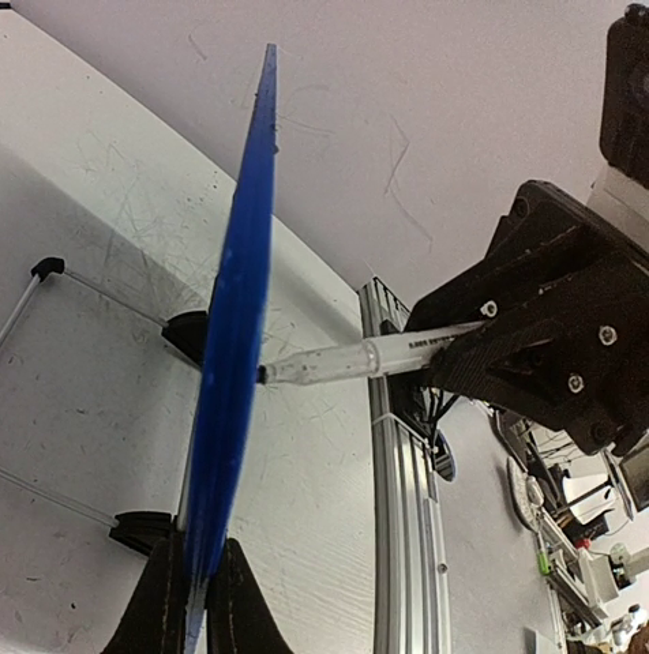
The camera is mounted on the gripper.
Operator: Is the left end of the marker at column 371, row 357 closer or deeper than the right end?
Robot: closer
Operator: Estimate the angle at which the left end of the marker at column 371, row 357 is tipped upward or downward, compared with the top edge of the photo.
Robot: down by 13°
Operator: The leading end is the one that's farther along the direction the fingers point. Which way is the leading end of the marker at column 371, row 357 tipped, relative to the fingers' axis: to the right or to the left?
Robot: right
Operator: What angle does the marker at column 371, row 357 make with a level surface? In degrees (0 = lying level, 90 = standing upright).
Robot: 32°
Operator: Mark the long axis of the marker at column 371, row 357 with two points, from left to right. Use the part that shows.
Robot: column 258, row 380 and column 484, row 330
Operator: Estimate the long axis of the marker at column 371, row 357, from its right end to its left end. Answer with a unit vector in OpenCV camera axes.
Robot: (-0.87, 0.15, -0.47)
